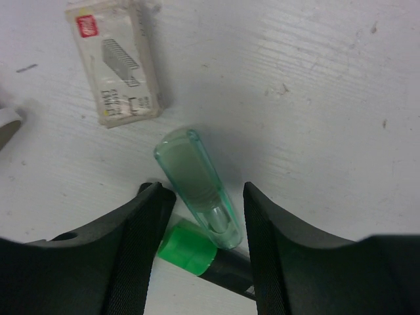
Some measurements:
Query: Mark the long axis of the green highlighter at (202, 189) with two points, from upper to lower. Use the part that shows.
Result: (171, 132) and (234, 247)
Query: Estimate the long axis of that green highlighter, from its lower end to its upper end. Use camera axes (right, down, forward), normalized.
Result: (-0.42, -0.83, -0.37)
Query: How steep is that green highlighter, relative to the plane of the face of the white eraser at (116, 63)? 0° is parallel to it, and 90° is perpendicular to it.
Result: 2 degrees
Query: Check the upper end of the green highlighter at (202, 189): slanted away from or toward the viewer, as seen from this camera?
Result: toward
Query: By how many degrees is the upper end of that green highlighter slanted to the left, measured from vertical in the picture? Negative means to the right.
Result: 29
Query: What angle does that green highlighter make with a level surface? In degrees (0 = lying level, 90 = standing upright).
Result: 3 degrees
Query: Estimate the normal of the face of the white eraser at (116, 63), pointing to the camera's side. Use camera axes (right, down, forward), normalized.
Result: (-0.04, 0.39, -0.92)
